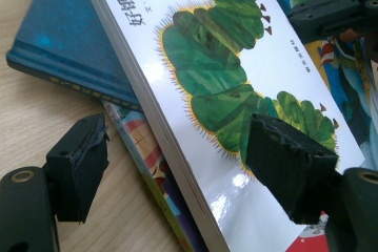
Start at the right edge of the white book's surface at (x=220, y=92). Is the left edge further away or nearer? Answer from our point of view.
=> Nearer
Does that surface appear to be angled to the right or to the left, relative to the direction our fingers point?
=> To the right
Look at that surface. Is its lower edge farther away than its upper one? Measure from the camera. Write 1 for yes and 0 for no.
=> 0
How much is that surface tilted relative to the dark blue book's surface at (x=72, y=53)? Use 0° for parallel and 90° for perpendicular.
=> 1 degree
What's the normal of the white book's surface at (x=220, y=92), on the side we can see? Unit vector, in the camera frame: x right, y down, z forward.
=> [0.51, -0.25, -0.82]
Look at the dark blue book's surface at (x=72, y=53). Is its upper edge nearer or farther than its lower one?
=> Farther
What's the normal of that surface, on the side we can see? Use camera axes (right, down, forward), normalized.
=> [0.52, -0.27, -0.81]
